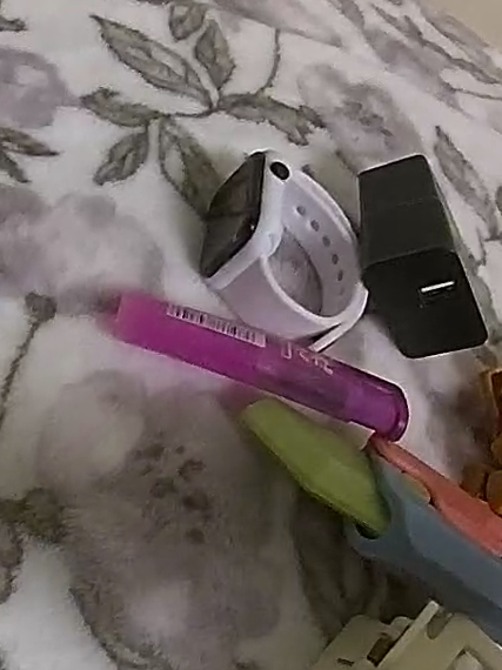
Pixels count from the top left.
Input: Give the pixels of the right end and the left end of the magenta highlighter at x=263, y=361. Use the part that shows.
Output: x=408, y=420 and x=114, y=311
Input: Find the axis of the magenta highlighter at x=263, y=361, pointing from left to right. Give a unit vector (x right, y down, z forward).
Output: x=0.94, y=0.32, z=0.11
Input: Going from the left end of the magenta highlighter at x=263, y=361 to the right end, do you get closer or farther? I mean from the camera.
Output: farther
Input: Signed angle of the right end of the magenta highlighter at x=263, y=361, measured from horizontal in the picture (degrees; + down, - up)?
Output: 20
